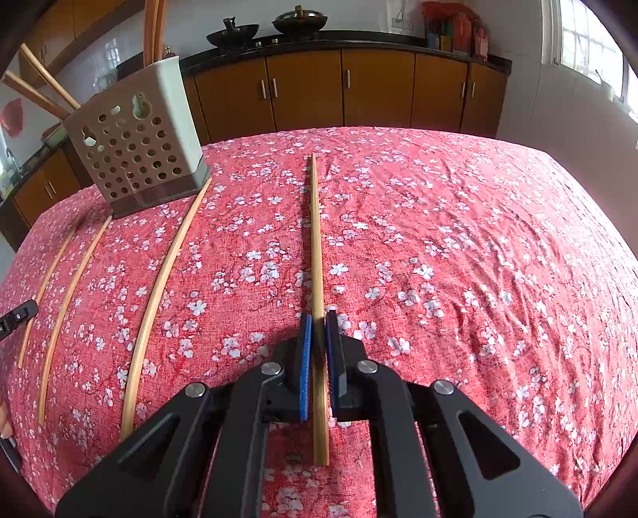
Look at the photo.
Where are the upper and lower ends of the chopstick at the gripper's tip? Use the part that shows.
column 314, row 153 and column 322, row 465
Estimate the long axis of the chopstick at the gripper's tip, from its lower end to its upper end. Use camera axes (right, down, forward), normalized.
[-0.02, -0.76, 0.64]
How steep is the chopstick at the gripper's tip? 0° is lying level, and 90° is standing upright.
0°
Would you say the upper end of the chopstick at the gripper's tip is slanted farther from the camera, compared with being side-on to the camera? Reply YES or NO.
YES
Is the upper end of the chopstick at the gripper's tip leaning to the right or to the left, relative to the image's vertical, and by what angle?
left by 1°
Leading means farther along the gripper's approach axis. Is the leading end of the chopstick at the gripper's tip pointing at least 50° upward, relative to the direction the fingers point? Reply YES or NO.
NO
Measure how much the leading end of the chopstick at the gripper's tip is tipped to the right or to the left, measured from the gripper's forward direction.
left by 2°
